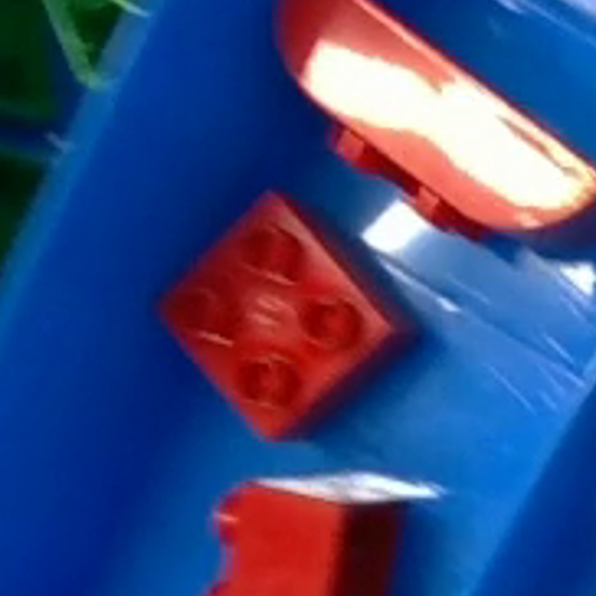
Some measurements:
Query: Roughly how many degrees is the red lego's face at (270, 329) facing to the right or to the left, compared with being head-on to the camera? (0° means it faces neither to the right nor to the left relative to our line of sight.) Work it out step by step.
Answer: Normal (right, down, forward): [-0.37, -0.08, -0.93]
Result: 23 degrees left
